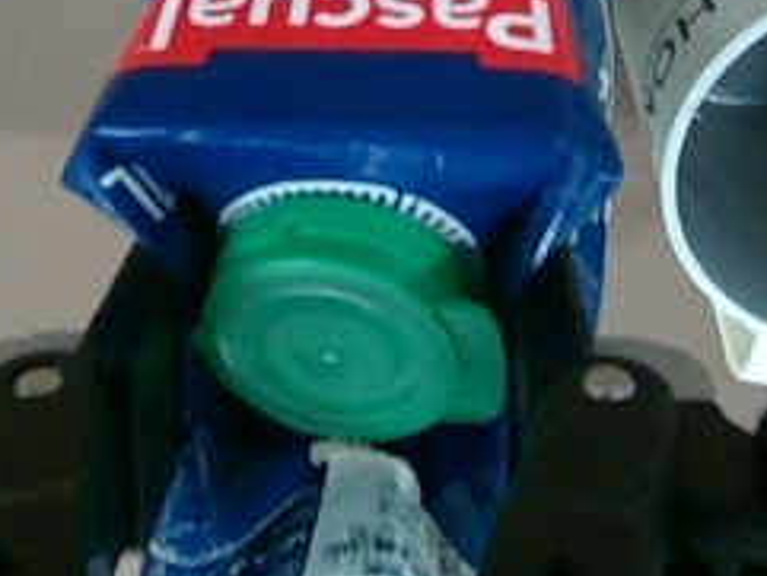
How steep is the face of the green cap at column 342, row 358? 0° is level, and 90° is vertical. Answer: 11°
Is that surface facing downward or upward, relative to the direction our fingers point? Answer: downward
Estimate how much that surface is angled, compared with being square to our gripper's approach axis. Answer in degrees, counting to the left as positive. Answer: 9
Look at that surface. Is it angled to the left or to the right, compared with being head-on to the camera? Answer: to the left
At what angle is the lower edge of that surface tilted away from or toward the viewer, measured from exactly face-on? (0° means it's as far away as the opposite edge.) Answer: away from the viewer by 48°
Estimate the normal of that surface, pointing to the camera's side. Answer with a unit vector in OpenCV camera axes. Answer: (-0.17, 0.69, -0.70)
